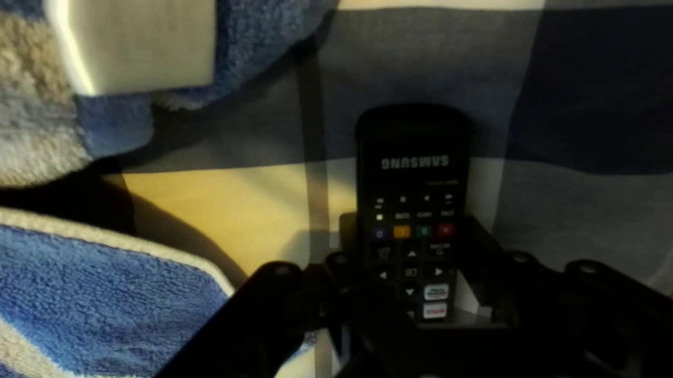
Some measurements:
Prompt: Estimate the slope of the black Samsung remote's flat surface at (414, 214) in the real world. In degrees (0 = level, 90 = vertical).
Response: 12 degrees

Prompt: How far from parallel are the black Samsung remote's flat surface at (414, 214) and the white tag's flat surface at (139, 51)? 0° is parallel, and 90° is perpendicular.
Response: 34 degrees

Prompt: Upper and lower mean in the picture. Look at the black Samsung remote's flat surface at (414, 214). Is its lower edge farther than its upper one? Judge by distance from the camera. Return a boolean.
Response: true

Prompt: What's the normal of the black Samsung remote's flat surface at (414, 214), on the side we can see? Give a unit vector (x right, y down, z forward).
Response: x=0.02, y=0.38, z=-0.92

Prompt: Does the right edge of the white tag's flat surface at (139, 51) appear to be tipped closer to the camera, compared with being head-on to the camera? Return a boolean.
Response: false

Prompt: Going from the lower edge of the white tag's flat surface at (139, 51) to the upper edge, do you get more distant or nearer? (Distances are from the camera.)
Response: nearer

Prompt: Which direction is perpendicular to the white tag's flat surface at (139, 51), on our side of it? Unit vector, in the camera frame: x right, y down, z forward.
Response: x=0.55, y=0.46, z=-0.70

